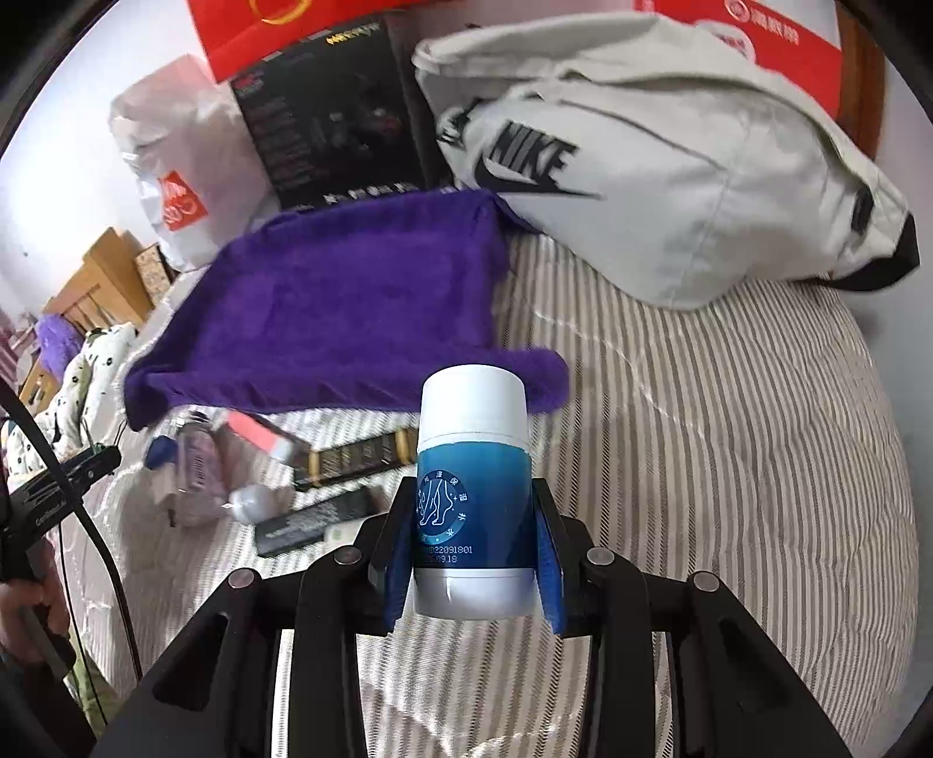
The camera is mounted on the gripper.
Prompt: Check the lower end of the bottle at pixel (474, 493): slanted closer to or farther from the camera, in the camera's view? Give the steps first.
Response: Ends: lower (475, 619); upper (473, 365)
Axis, upper to lower (right, down, forward): x=0.00, y=0.88, z=-0.47
Result: closer

